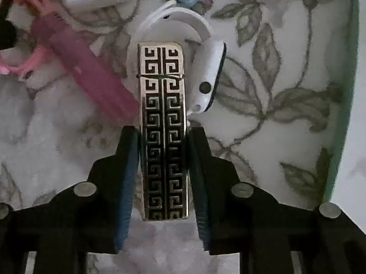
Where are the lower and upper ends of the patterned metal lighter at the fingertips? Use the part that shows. (167,221) and (161,41)
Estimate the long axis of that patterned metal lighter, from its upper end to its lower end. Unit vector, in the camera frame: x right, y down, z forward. [0.04, 1.00, 0.02]
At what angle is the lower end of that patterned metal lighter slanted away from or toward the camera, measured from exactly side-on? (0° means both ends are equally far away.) 0°
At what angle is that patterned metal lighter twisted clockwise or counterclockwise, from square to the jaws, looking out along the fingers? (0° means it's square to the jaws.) Counterclockwise by 2°
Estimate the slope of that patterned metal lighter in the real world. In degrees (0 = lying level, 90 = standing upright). 5°
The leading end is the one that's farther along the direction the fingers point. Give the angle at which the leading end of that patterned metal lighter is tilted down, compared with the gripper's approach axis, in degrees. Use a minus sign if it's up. -61
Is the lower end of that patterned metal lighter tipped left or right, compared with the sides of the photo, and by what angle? Right by 2°
